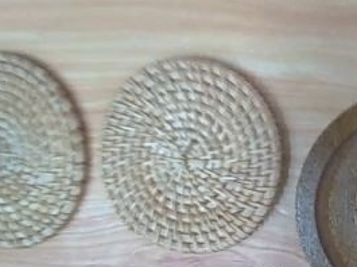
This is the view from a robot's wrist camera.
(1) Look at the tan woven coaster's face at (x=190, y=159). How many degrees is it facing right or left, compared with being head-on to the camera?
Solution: left by 28°
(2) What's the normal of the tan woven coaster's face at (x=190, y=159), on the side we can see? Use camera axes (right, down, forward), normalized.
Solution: x=-0.49, y=-0.01, z=-0.87
